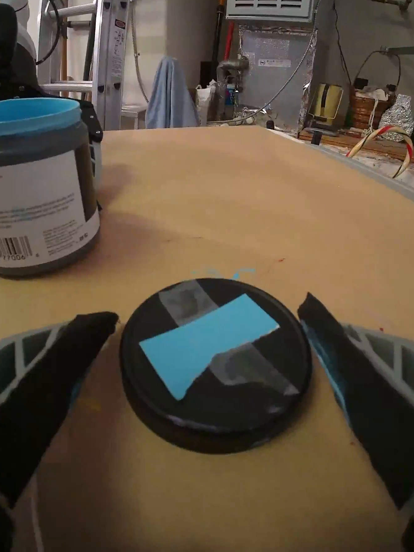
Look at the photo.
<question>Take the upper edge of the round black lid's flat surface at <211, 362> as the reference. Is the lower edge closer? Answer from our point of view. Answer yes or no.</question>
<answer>Yes</answer>
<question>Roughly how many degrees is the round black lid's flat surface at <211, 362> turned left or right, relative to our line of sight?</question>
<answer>4 deg right</answer>
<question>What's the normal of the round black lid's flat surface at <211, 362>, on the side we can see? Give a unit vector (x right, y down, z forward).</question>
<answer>(0.05, -0.75, -0.66)</answer>
